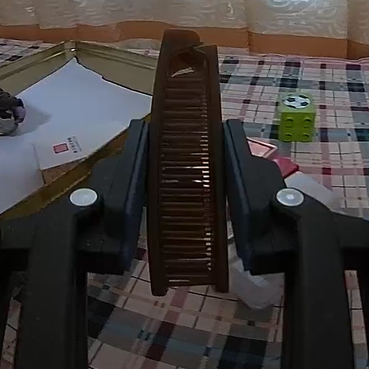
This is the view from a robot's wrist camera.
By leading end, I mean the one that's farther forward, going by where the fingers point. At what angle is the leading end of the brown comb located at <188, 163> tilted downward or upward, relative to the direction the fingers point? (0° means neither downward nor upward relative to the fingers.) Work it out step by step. Ends: upper <188, 29>; lower <188, 295>
Axis, lower to upper (right, down, forward): (0.00, -0.96, 0.27)
Fingers: (-0.01, -0.62, 0.78)
Result: 36 degrees up
